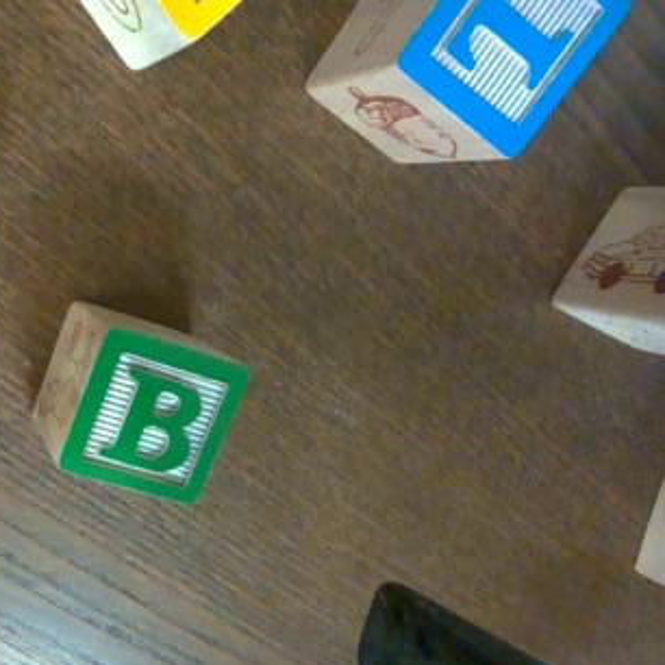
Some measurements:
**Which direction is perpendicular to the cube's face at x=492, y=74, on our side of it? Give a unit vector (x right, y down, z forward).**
x=0.51, y=0.18, z=-0.84

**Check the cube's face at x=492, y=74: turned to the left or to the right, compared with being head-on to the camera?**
right

